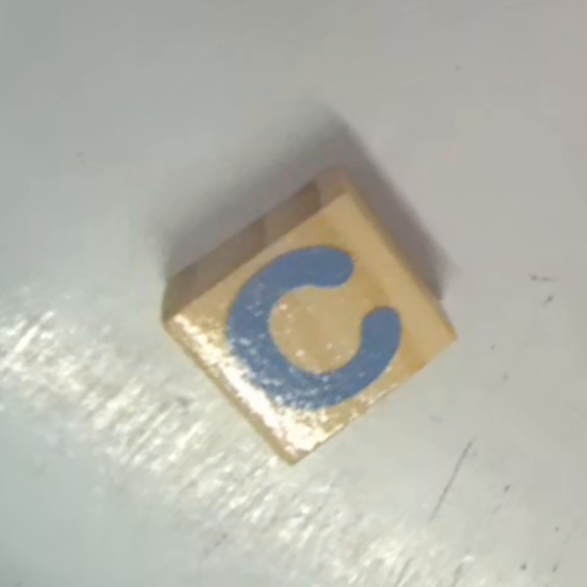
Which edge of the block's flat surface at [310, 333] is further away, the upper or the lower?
Lower.
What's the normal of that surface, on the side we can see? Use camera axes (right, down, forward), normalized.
x=0.07, y=0.37, z=-0.93
